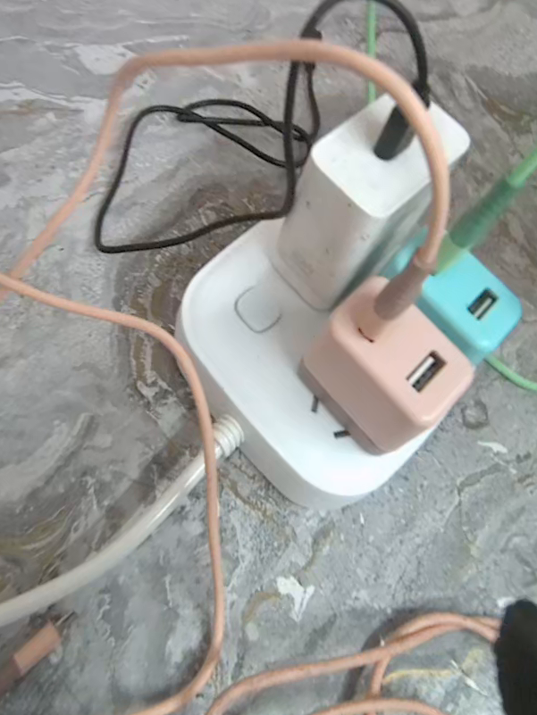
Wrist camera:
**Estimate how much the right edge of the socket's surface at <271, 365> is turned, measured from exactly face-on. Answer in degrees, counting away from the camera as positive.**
14

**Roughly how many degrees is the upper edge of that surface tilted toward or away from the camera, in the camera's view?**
away from the camera by 21°

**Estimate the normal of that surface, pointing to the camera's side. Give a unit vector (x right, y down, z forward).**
(0.22, -0.36, -0.91)

